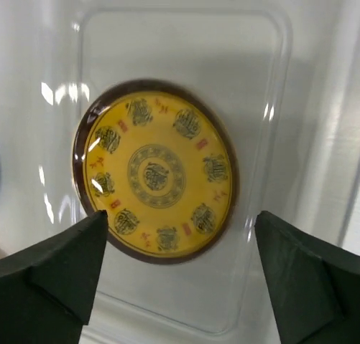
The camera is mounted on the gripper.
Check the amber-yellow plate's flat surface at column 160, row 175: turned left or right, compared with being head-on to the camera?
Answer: Left.
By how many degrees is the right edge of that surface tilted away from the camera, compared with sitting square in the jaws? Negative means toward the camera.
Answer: -19
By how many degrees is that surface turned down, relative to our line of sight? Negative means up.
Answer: 11
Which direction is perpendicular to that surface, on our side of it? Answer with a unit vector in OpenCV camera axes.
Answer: x=-0.34, y=0.16, z=-0.92
